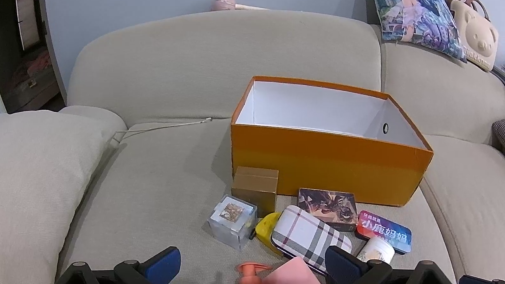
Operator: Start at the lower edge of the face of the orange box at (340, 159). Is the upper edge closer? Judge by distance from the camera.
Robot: yes
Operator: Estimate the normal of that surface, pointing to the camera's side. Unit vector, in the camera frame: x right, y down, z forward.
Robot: [-0.14, 0.55, -0.82]
